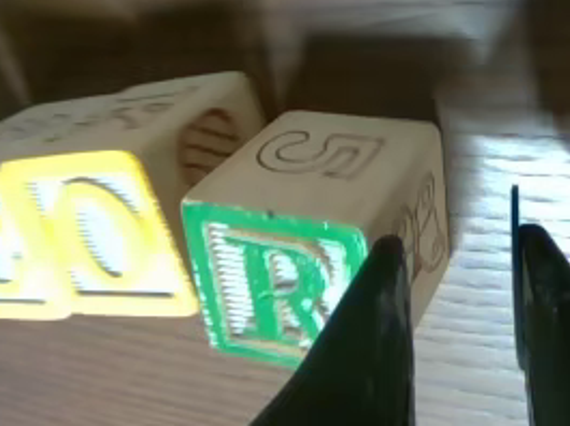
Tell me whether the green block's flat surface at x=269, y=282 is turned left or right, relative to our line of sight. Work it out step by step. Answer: Normal (right, down, forward): [-0.47, 0.50, -0.72]
Result: Left.
